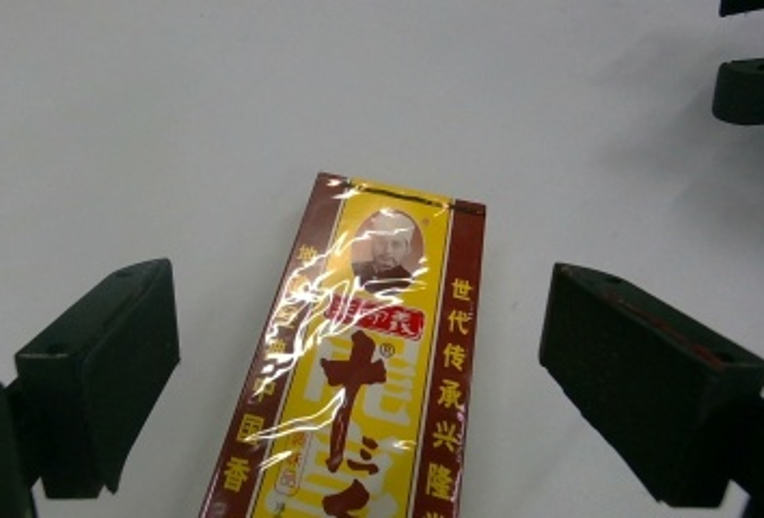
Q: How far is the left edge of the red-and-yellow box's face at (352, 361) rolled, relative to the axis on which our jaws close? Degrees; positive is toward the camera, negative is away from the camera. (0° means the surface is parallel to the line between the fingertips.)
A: 0
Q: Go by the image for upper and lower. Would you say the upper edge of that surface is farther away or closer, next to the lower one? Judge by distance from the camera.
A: Farther away
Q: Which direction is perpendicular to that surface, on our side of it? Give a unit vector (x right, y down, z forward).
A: (0.13, -0.53, -0.84)
